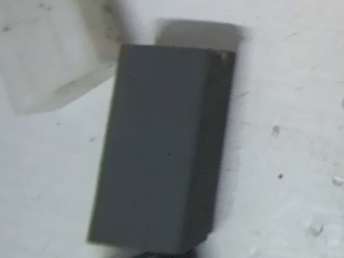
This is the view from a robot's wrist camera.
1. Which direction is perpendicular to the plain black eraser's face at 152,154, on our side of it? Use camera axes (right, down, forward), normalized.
(-0.63, 0.11, -0.77)
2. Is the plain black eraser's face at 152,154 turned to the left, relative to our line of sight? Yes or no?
Yes
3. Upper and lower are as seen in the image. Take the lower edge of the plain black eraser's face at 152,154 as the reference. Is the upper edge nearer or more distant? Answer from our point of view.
Nearer
